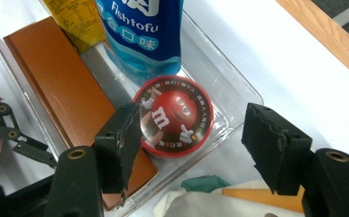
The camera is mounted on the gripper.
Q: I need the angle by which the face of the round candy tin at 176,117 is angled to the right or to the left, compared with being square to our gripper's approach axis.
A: To the right by 1 deg.
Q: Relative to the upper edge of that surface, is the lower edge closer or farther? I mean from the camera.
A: Closer.
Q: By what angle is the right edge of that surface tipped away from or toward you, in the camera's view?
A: Away from me by 3 deg.
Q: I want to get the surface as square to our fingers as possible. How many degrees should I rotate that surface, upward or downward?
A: Turn it downward by 31 deg.
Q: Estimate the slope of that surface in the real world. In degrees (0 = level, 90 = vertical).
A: 5 deg.
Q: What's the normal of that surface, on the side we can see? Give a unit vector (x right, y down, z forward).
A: x=0.04, y=-0.22, z=-0.97
